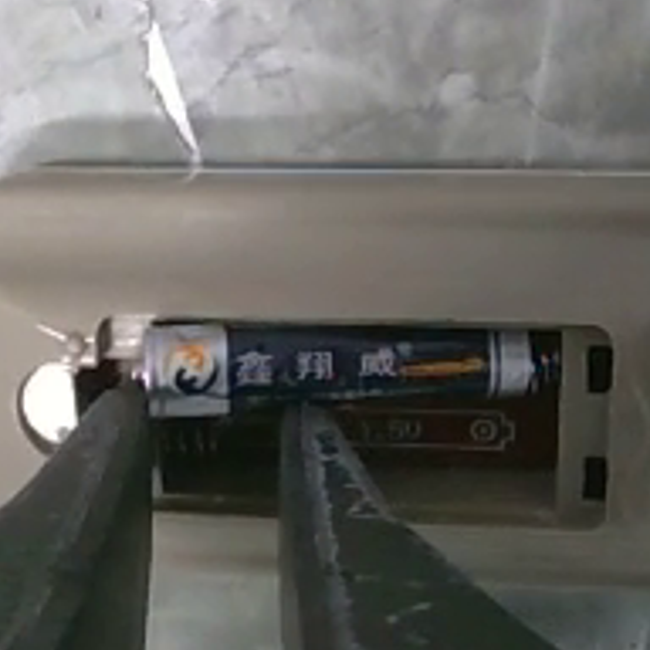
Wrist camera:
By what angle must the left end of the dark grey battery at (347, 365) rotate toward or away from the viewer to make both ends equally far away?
Turn it 7° toward the viewer.
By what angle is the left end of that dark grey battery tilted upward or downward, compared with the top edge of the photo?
2° downward.
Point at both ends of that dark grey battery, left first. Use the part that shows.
(140, 371) and (557, 357)
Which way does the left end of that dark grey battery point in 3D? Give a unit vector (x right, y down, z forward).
(-0.99, 0.04, 0.13)
